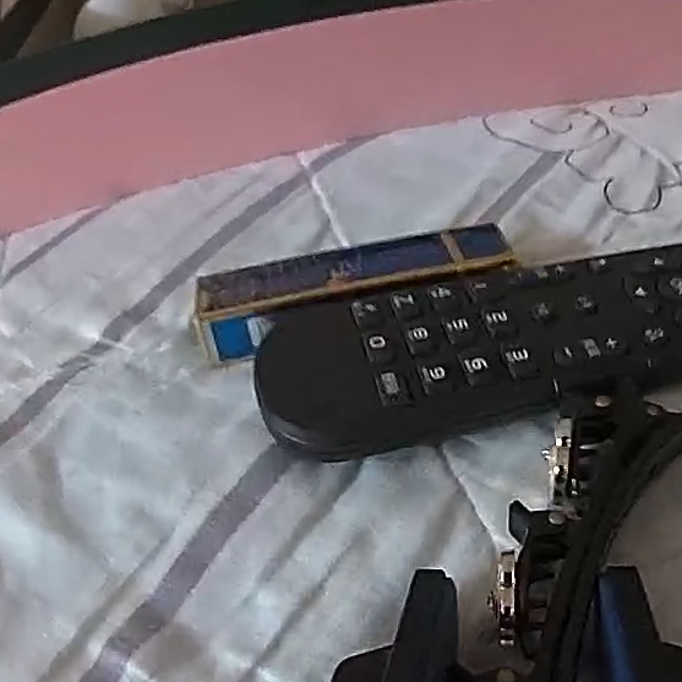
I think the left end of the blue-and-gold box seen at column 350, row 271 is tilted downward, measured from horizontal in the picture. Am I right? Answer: Yes.
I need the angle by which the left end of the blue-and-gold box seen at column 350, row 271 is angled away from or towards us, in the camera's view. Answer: Towards by 7°.
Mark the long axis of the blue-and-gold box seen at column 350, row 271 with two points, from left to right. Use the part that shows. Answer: column 192, row 312 and column 510, row 236
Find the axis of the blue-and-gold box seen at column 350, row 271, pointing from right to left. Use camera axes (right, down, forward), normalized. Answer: x=-0.97, y=0.24, z=-0.08
